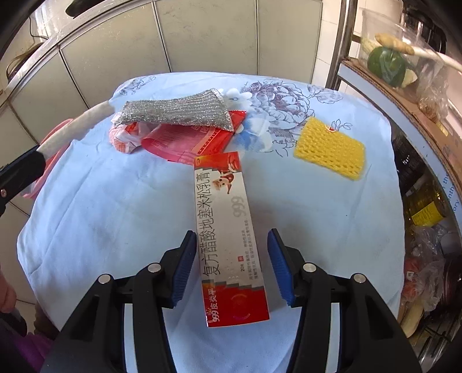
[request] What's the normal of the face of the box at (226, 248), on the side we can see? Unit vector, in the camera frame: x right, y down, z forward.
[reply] x=-0.05, y=-0.55, z=-0.84
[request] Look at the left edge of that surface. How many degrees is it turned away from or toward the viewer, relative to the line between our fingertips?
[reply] 3° away
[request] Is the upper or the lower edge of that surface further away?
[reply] upper
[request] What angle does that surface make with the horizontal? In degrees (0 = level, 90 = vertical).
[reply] 3°
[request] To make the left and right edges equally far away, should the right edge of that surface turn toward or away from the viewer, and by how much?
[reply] turn it 4° away from the viewer
